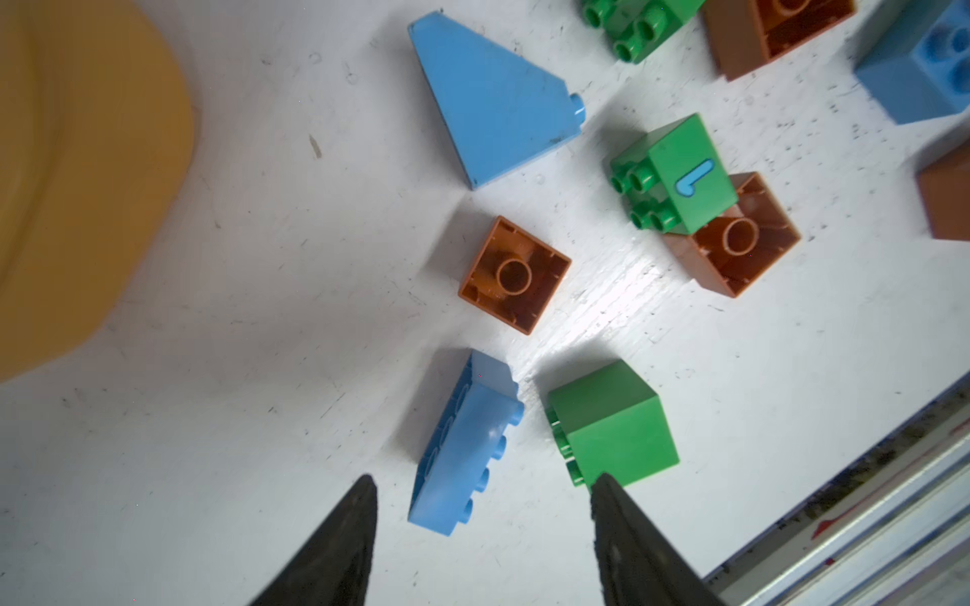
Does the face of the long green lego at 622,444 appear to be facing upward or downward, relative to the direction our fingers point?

up

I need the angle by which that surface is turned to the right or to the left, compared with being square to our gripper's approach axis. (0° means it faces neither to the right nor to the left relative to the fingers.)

0°

